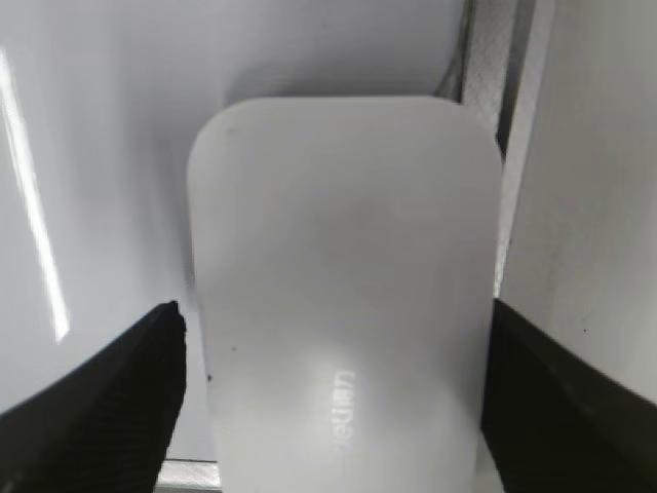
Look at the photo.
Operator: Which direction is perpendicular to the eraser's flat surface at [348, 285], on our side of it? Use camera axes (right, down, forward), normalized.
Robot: x=-0.03, y=0.30, z=-0.95
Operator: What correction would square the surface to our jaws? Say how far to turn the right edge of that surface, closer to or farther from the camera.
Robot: Turn it 3° farther from the camera
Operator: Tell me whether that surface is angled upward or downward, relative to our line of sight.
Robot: Downward
